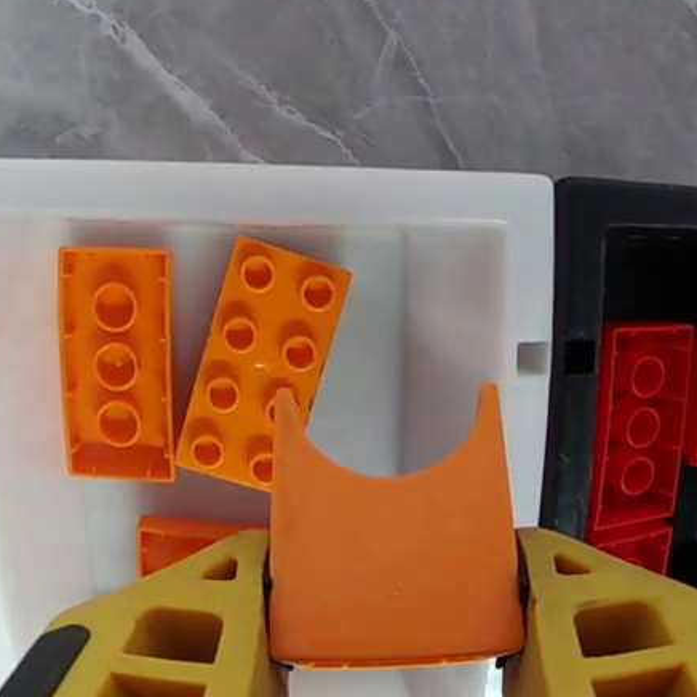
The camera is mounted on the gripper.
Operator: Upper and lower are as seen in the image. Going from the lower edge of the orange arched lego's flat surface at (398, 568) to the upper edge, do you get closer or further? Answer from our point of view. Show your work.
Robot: Normal (right, down, forward): [-0.01, -0.51, -0.86]
Result: Further.
